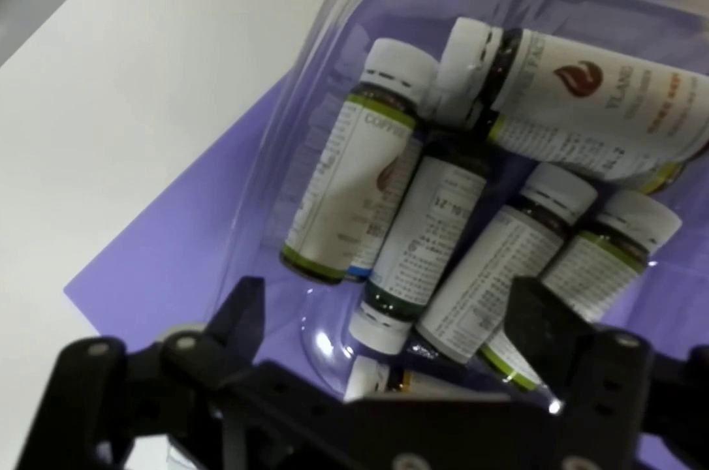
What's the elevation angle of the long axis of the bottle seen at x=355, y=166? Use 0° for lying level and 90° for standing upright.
1°
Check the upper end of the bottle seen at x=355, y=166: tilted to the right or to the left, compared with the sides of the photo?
Right
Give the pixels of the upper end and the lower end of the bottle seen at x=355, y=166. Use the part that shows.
x=404, y=42 and x=310, y=278
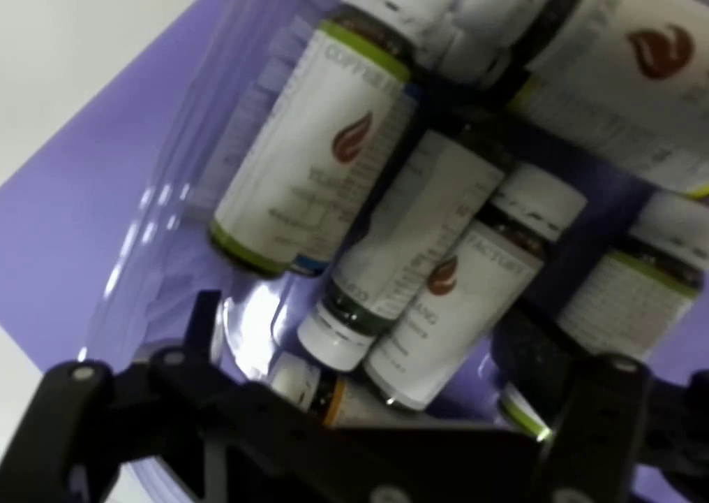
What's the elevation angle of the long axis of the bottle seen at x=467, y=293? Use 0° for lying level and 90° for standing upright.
1°
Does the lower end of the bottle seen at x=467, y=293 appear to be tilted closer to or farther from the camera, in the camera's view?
Farther
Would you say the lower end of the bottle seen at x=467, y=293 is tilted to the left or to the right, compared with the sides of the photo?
Left
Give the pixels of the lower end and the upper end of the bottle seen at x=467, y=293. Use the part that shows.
x=383, y=398 and x=559, y=179
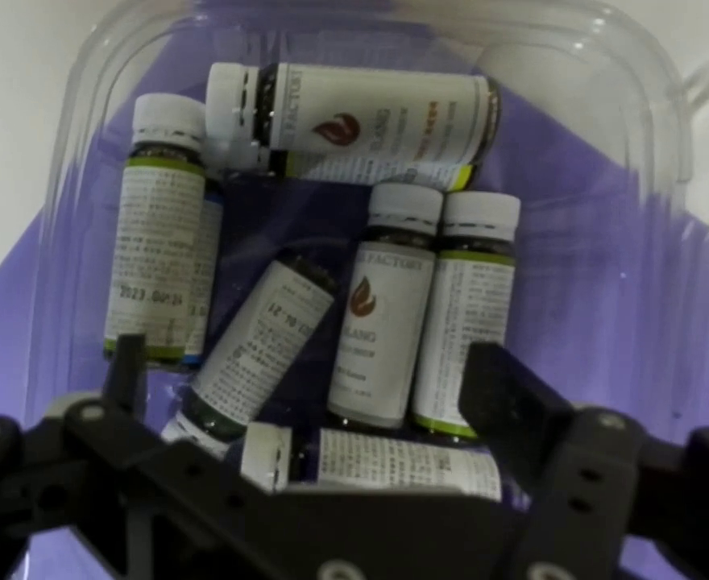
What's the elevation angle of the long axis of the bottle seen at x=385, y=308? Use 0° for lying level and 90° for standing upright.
1°
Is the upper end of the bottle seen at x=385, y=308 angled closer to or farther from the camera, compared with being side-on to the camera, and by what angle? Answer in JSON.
{"direction": "farther", "degrees": 1}
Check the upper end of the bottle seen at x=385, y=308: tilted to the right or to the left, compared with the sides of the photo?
Right
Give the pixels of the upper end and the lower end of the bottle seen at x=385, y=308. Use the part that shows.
x=408, y=184 and x=363, y=431
